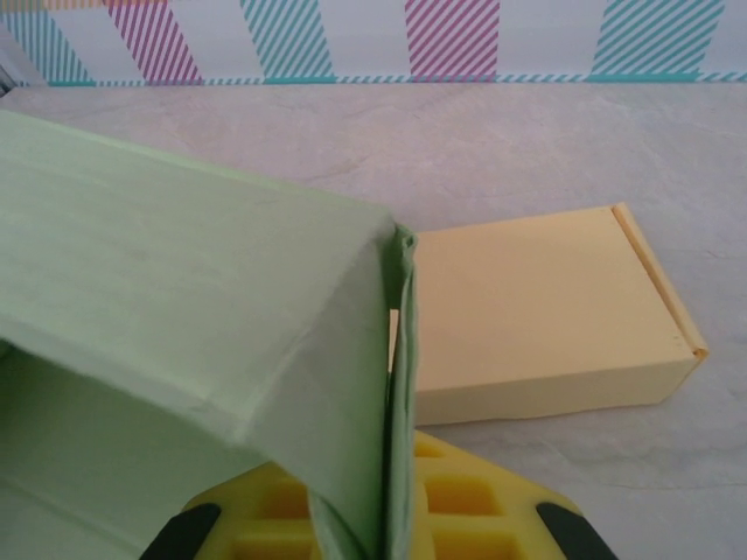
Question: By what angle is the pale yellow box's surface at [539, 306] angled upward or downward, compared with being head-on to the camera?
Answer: Up by 35 degrees

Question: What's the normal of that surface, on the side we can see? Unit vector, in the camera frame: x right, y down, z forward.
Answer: [-0.15, -0.62, -0.77]

